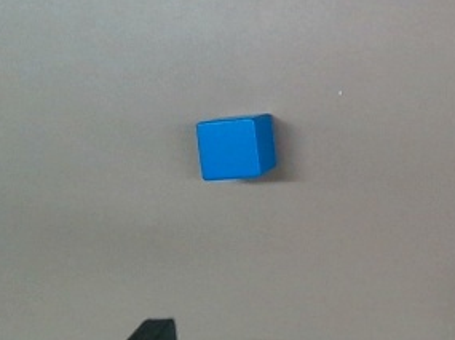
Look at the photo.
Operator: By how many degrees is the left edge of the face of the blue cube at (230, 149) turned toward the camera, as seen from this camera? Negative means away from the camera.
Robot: -19
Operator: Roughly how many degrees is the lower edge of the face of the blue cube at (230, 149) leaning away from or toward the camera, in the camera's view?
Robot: 7 degrees away from the camera
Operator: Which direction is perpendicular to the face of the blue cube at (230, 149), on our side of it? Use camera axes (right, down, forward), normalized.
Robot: x=-0.32, y=0.15, z=-0.94
